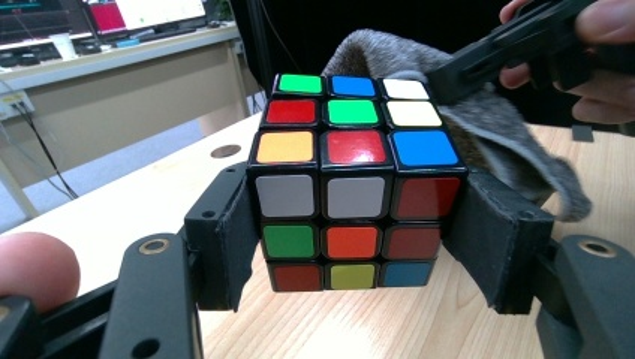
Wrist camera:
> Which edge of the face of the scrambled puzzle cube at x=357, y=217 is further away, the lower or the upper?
the lower edge
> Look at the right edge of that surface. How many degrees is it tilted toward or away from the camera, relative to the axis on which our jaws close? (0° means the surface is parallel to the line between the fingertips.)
toward the camera by 1°
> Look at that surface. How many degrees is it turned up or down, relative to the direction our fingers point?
down by 15°
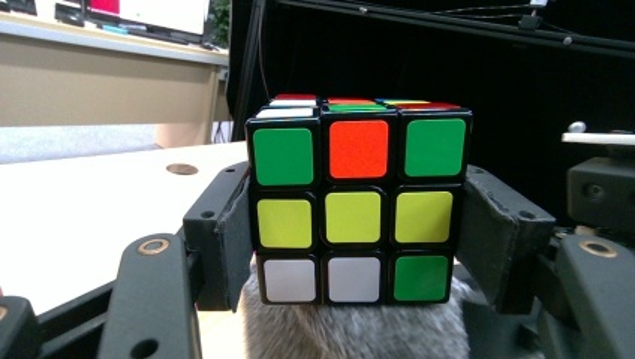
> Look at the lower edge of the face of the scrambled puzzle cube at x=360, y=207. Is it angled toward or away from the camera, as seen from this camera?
away from the camera
